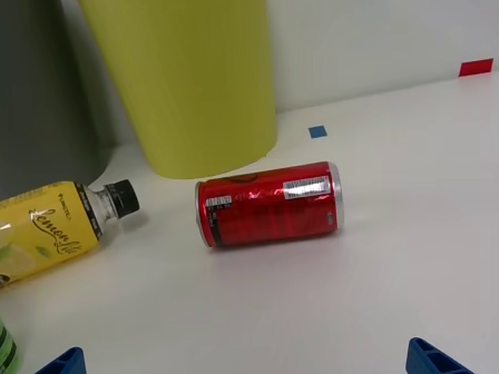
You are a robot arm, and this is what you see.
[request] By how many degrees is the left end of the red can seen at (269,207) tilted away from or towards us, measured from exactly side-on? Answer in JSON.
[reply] {"direction": "away", "degrees": 4}
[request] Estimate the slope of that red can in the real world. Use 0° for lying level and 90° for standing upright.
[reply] 2 degrees
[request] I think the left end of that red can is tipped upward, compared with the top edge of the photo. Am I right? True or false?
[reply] False
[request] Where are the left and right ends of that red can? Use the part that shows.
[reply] (196,220) and (342,194)
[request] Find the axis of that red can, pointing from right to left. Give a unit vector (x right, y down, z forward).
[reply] x=-0.98, y=0.18, z=0.11
